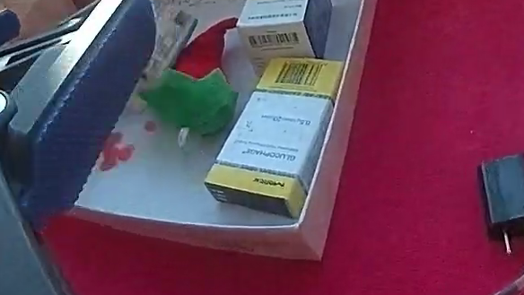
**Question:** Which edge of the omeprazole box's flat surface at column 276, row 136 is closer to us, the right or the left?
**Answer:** The right edge.

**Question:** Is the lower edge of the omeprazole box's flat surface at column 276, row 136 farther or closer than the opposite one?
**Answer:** Closer.

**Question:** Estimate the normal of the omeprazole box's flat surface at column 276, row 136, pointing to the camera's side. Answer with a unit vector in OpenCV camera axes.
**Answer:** x=-0.30, y=-0.61, z=-0.74

